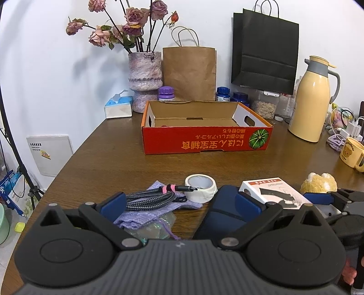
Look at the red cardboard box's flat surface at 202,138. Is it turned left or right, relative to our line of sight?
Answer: right
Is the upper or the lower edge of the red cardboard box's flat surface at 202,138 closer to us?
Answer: the upper edge
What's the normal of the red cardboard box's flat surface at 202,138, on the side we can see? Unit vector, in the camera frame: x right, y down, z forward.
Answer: (0.13, 0.55, -0.83)
